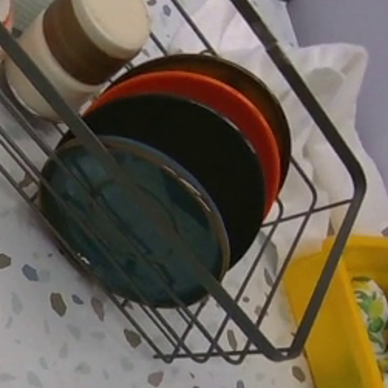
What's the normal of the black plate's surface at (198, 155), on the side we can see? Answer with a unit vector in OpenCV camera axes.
[-0.15, 0.40, -0.90]

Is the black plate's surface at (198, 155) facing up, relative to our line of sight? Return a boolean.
false

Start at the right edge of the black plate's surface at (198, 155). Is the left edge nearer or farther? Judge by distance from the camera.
farther

